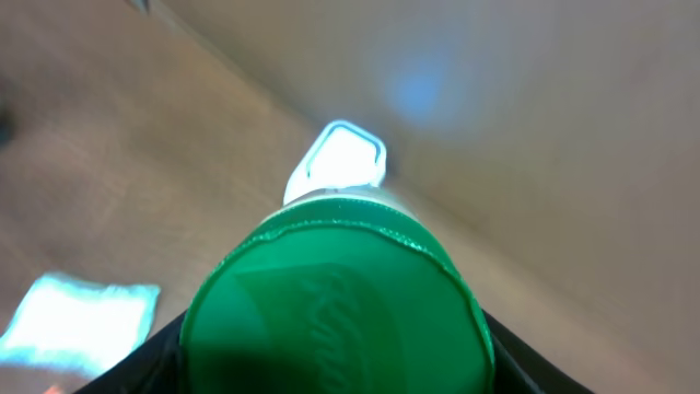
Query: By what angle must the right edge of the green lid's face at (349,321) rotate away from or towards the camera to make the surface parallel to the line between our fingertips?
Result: Turn it towards the camera by 1 degree.
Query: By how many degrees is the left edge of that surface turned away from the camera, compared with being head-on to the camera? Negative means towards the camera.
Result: -1
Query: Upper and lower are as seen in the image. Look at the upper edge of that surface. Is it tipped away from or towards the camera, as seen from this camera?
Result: Towards.
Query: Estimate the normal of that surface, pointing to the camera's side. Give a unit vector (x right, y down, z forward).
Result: (0.02, 0.15, -0.99)
